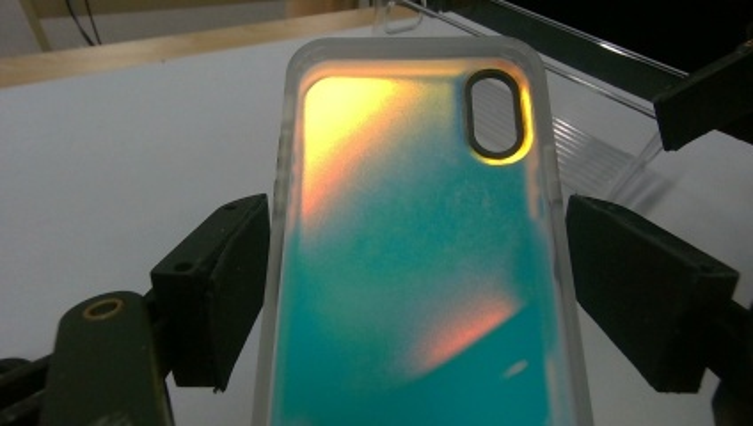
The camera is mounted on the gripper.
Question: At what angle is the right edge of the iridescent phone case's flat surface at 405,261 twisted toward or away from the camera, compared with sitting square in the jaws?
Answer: 0°

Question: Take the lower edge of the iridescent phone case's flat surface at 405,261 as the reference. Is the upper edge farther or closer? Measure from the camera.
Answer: farther

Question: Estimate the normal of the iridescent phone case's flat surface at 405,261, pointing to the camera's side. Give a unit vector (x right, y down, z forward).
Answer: (0.00, -0.31, -0.95)

